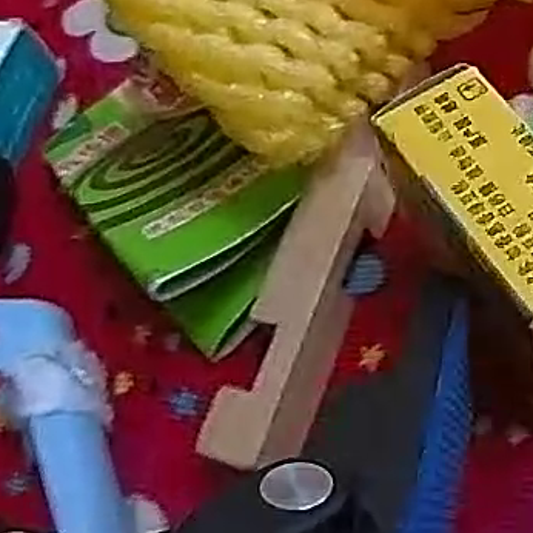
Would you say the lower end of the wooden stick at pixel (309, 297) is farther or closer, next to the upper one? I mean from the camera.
Closer
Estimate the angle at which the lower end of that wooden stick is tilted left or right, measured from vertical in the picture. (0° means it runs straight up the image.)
Left by 18°
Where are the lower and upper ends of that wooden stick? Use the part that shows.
(254, 476) and (368, 118)
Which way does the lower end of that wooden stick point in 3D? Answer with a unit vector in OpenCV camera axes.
[-0.32, 0.89, -0.33]
